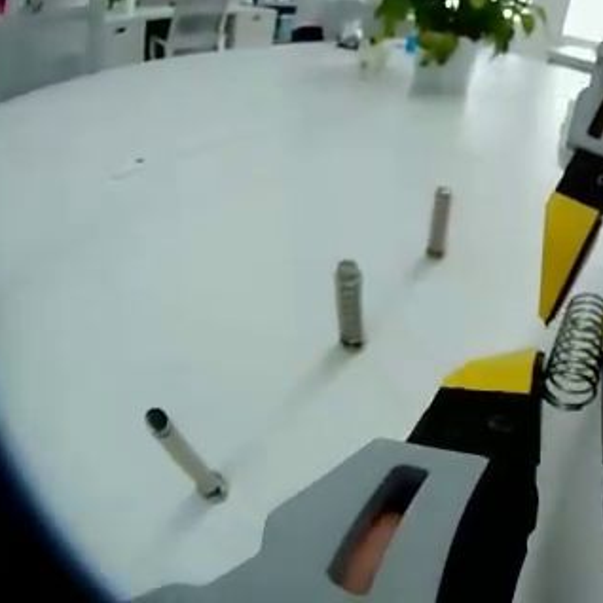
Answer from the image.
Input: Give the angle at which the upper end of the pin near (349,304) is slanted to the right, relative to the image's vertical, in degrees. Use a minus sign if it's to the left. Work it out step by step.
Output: Ends: upper (348,260); lower (353,347)
Result: -3
